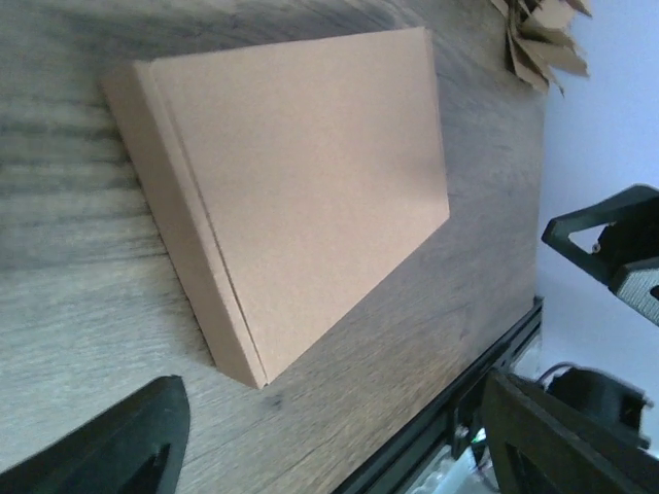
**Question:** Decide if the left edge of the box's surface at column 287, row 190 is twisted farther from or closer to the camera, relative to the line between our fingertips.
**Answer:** closer

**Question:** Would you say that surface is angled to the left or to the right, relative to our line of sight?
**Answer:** right

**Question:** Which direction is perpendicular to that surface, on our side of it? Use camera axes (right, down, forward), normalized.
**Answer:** (0.76, 0.07, -0.65)

